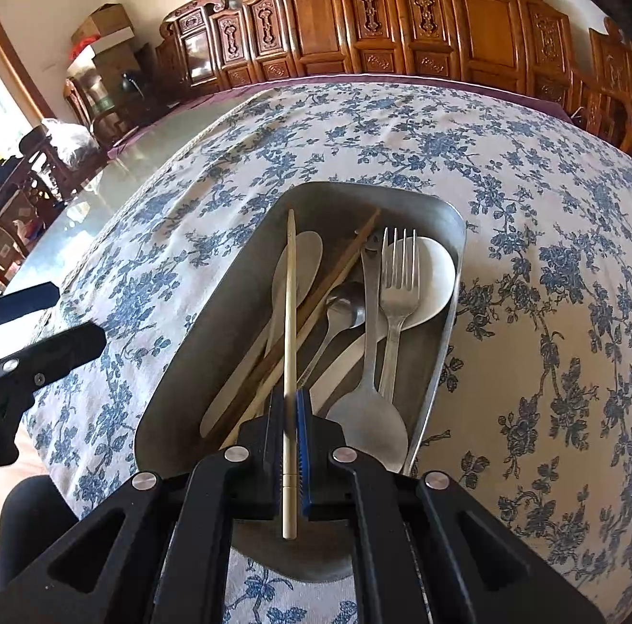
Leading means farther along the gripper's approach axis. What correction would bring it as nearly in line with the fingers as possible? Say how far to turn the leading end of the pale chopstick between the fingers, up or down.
Turn it down by 42°.
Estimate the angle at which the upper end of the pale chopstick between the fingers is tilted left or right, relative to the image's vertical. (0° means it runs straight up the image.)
0°.
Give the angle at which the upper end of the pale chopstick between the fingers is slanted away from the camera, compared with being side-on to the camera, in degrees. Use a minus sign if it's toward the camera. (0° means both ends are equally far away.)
33
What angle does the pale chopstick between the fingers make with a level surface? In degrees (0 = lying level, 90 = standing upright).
3°.
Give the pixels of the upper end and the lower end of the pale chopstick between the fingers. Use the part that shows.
291,209 and 290,539
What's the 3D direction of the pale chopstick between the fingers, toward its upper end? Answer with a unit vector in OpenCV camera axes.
x=-0.05, y=-0.81, z=0.58
